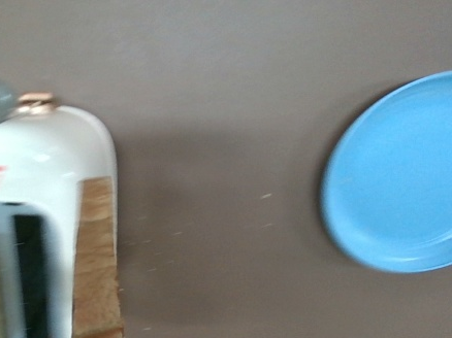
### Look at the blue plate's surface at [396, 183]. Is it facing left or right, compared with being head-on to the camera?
Right.

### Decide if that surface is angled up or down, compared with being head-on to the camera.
Down.

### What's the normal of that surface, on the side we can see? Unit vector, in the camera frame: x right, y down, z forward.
(0.18, 0.19, -0.97)

